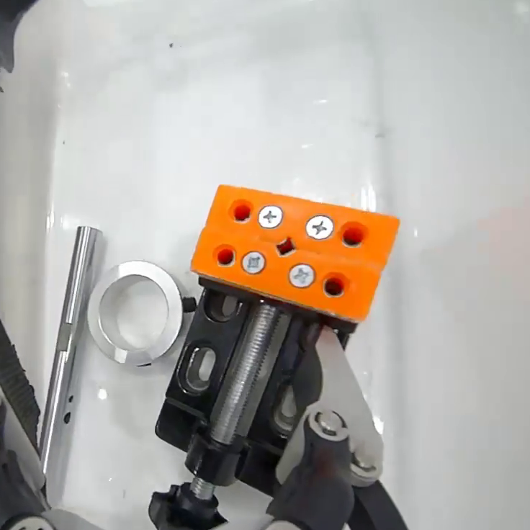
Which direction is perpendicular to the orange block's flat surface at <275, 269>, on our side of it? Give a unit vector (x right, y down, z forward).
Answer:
(-0.08, -0.20, -0.98)
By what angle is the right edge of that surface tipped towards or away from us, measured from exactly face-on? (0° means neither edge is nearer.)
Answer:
3° towards
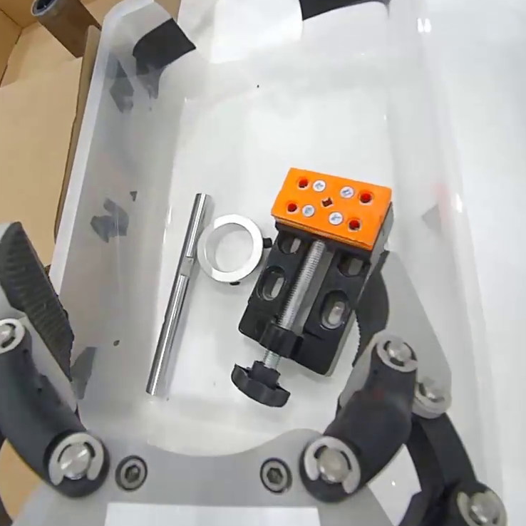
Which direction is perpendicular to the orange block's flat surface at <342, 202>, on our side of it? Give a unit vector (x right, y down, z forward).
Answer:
(-0.24, -0.23, -0.94)
